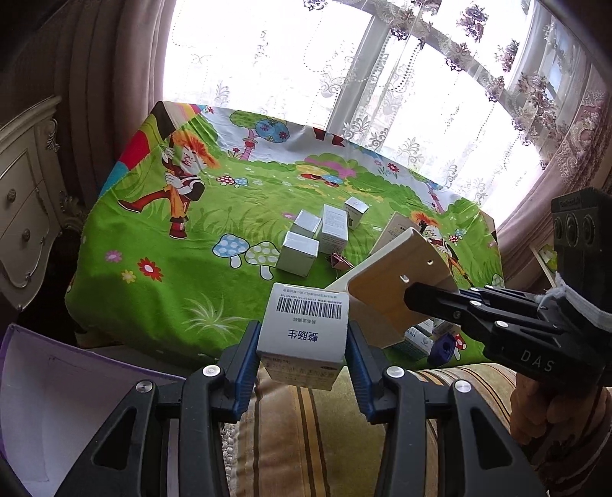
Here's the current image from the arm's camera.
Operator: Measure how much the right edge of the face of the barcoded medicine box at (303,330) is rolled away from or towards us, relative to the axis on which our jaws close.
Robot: 0°
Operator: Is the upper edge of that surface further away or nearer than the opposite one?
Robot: Further away
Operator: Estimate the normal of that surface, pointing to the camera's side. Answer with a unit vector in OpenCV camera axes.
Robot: (0.02, -0.59, -0.80)
